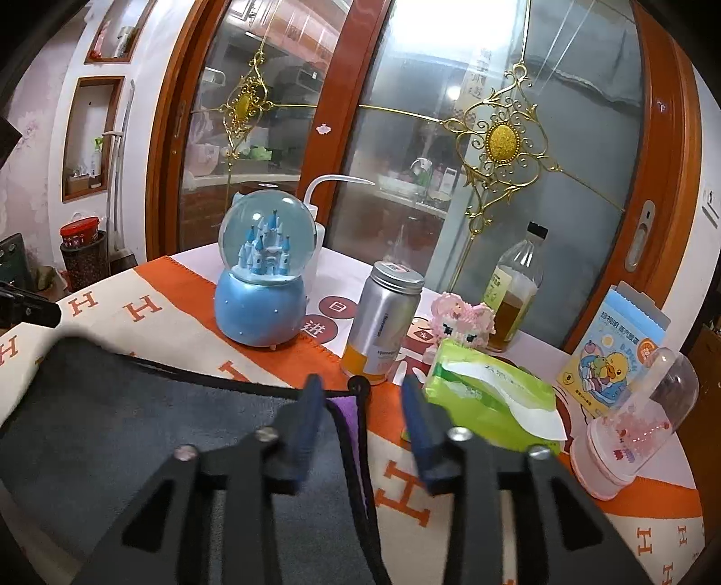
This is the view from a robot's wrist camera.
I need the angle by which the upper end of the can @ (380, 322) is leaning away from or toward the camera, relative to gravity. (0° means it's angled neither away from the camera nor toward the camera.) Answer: away by 8°
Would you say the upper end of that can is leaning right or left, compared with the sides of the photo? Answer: right
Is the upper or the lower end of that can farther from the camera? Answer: lower
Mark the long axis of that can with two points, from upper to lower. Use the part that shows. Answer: (399, 264) and (360, 379)
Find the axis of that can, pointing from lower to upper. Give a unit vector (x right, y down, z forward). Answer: x=0.28, y=-0.91, z=-0.30
